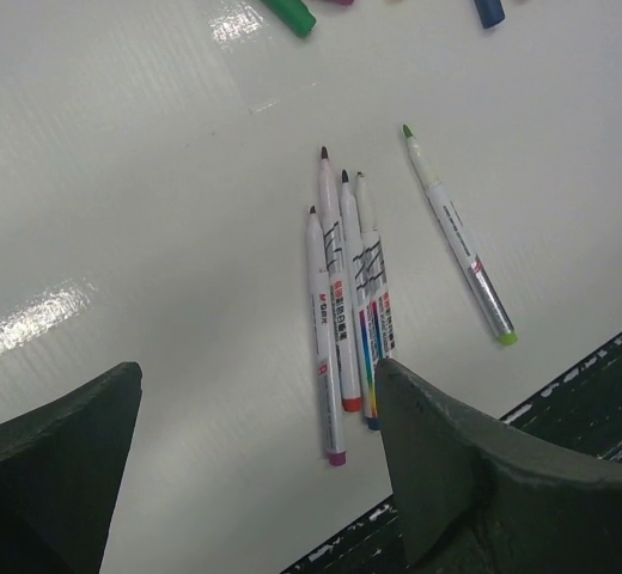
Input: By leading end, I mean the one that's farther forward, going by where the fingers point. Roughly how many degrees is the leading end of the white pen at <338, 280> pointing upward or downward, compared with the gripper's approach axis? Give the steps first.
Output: Ends: upper <322, 147>; lower <353, 412>
Axis, lower to upper (right, down, forward): [-0.12, -0.99, -0.04]
Fingers: [-0.05, -0.73, 0.68]
Result: 45° up
